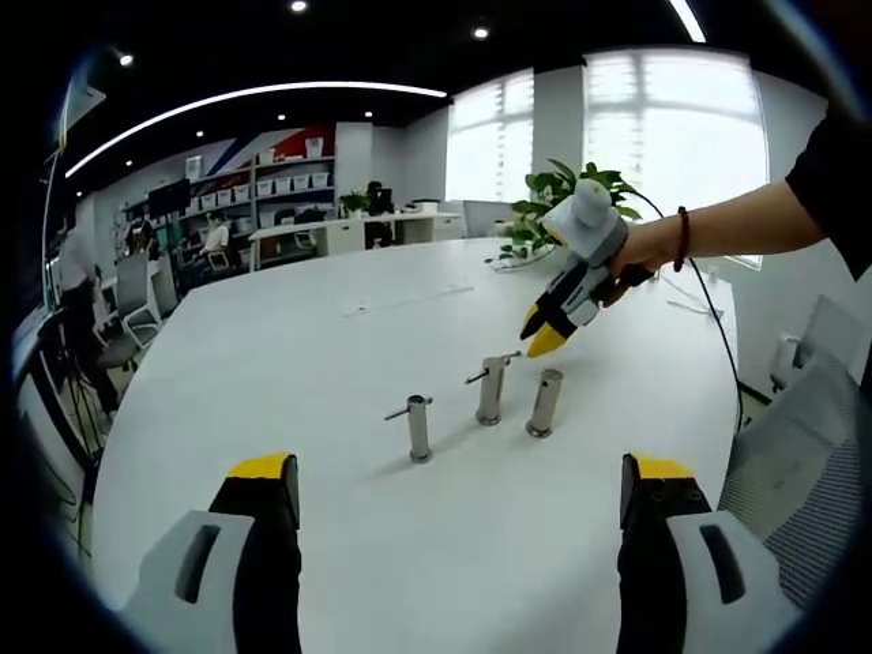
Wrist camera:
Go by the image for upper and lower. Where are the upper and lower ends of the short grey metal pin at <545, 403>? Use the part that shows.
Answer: <553, 369> and <537, 437>
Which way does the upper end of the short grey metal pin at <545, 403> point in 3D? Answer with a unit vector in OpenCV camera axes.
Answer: (-0.03, -0.90, -0.43)
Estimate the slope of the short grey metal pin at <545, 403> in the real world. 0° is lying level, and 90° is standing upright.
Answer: 88°.
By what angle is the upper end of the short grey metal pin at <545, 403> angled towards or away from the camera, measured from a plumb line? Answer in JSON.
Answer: {"direction": "towards", "degrees": 1}
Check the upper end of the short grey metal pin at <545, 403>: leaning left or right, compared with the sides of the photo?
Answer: Right.
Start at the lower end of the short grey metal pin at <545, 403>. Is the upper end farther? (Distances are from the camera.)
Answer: No.
